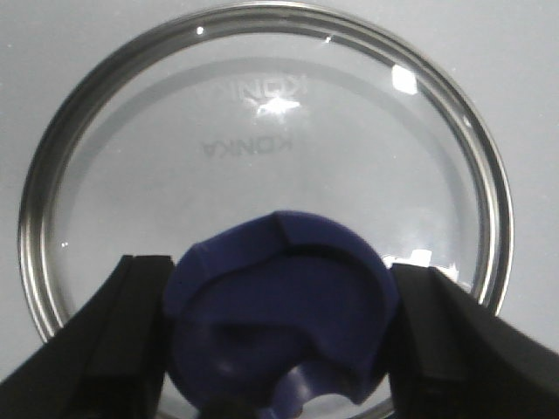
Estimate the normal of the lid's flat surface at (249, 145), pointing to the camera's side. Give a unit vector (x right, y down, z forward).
(0.04, 0.18, -0.98)
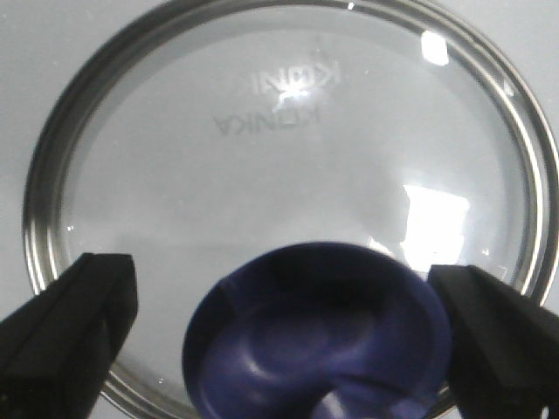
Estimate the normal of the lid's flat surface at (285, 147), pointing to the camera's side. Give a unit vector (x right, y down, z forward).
(0.03, 0.35, -0.93)
